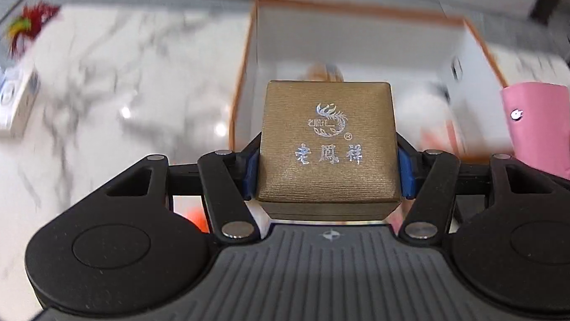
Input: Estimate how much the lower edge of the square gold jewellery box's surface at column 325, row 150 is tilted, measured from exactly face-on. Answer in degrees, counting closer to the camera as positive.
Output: 22
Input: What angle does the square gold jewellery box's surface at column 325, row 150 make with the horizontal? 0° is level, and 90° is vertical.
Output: 12 degrees.
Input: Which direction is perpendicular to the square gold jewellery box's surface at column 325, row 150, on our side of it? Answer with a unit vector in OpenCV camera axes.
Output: (-0.11, -0.35, -0.93)
